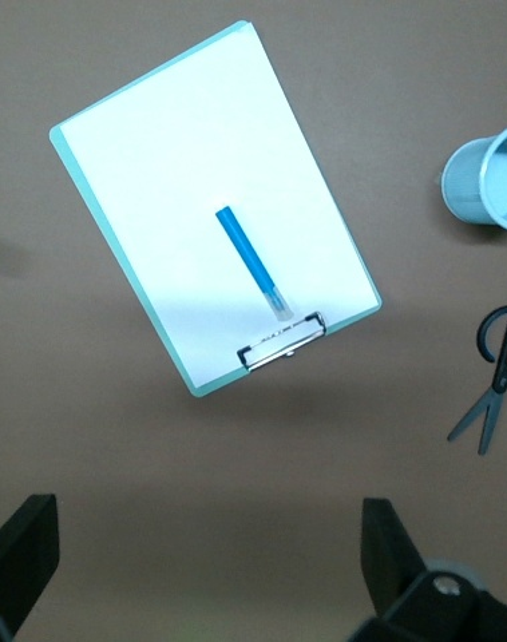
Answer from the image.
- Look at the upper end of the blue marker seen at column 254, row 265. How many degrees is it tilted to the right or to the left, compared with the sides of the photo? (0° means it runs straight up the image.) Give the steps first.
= Ends: upper column 221, row 209; lower column 287, row 320
Result: to the left by 31 degrees
